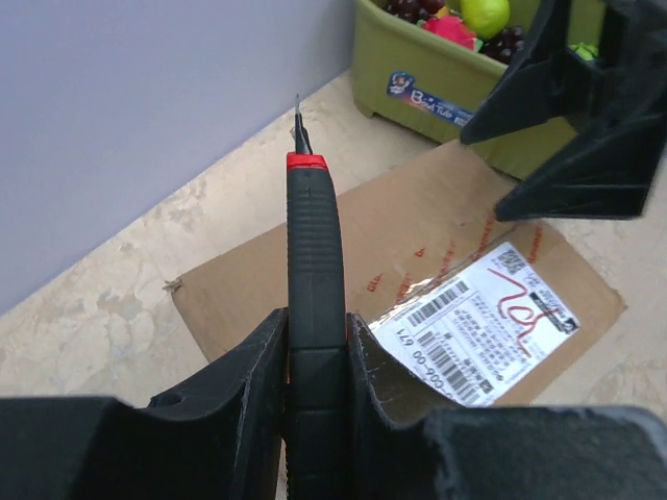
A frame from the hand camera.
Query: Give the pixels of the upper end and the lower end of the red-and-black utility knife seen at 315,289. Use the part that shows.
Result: 309,96 and 322,499
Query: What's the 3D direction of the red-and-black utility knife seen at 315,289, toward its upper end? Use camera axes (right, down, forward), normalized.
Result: x=-0.05, y=-0.95, z=0.31
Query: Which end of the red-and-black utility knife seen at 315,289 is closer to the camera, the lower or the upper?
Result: lower
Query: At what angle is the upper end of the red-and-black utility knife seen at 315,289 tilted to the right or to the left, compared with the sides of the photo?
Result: left by 2°
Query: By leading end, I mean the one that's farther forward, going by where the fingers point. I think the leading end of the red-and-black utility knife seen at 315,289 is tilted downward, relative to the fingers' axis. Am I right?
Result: nope
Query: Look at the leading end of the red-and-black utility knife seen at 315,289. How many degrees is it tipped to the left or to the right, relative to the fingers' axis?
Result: left by 3°
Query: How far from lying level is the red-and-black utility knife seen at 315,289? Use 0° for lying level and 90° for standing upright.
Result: 10°
